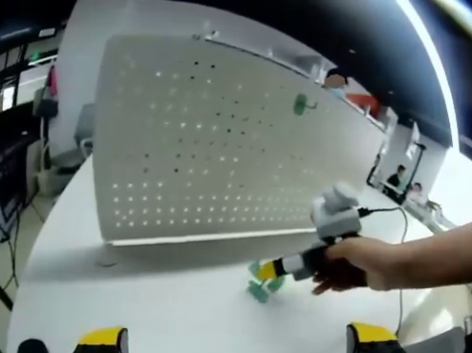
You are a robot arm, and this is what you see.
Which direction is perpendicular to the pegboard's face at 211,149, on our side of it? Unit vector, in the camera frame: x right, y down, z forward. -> x=0.39, y=0.39, z=-0.83
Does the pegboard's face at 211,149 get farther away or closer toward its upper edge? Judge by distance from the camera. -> closer
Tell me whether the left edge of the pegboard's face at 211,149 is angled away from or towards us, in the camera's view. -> towards
